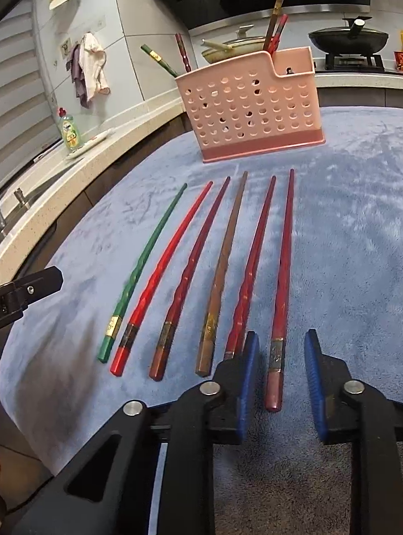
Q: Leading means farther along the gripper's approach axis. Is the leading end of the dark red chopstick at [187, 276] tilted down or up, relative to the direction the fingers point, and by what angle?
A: 34° up
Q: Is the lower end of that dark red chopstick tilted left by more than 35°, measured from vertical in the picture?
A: no
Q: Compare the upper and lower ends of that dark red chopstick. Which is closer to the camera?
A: the lower end
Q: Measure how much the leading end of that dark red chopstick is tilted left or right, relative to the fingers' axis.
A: 3° right
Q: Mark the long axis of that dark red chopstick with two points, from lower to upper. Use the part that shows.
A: [155, 380] and [229, 176]
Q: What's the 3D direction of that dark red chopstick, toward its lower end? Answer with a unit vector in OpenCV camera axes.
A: x=-0.25, y=0.73, z=-0.64
